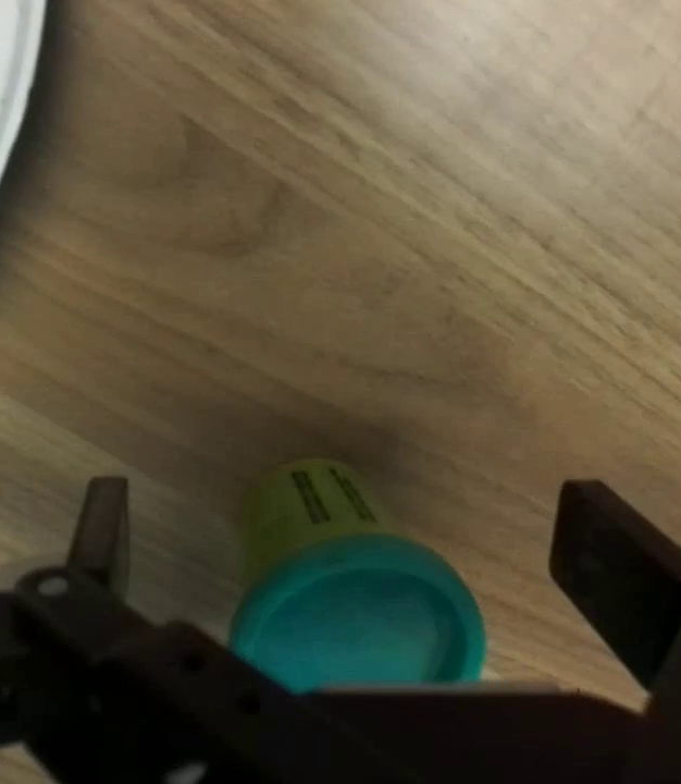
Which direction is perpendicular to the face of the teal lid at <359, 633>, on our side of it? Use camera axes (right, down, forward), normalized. (0.27, 0.26, -0.93)
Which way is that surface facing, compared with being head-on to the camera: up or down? down
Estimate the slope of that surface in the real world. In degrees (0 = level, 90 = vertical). 6 degrees
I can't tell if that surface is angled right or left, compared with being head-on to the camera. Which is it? right
